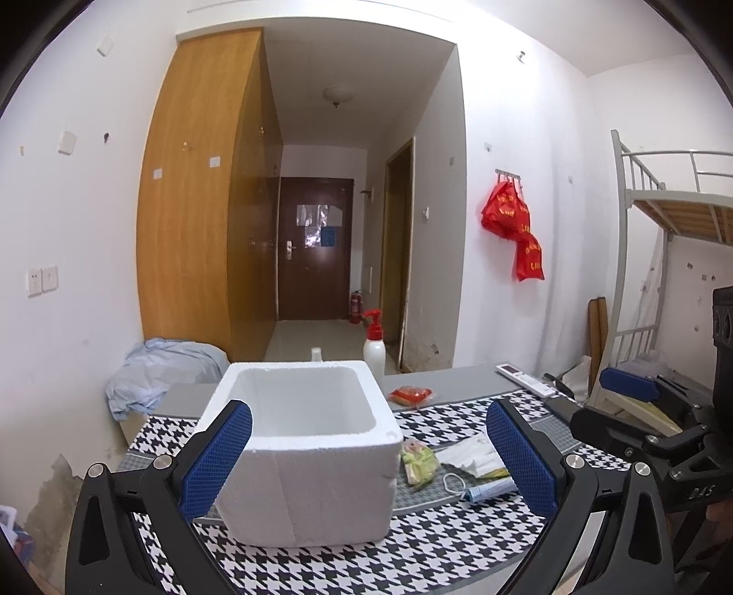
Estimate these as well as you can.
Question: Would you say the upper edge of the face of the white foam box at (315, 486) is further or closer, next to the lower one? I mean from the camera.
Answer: Closer

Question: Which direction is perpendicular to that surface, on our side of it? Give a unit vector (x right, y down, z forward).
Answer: (0.22, 0.17, -0.96)

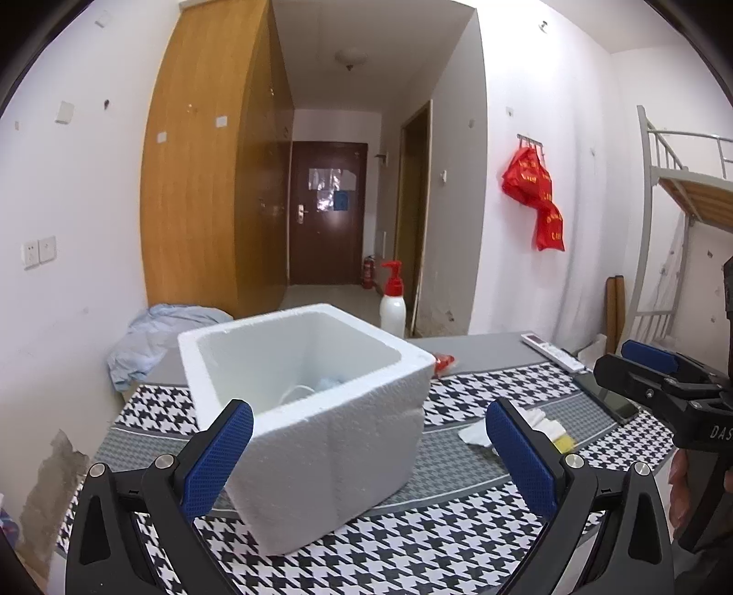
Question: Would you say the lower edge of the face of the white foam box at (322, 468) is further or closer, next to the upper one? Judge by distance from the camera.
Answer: Further

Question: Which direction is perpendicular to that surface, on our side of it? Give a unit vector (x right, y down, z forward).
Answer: (0.63, 0.24, -0.74)

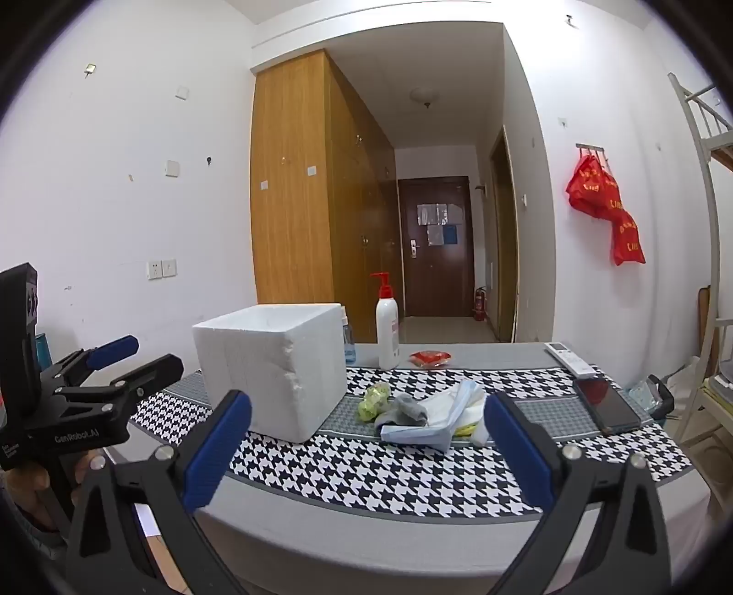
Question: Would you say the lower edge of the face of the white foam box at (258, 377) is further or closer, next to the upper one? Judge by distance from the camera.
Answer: Further

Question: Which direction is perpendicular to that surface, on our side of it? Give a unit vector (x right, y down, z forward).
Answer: (-0.26, 0.15, -0.95)

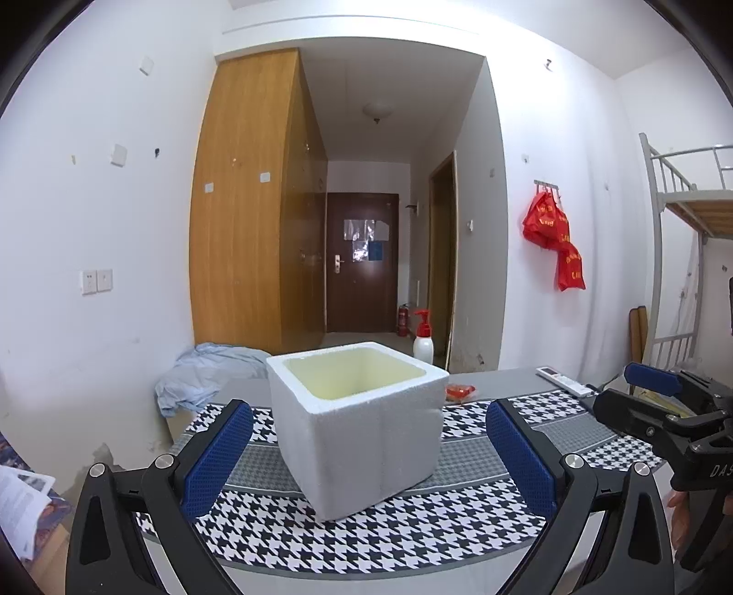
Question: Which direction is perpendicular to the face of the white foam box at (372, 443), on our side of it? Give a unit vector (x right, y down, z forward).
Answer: (0.54, 0.10, -0.84)

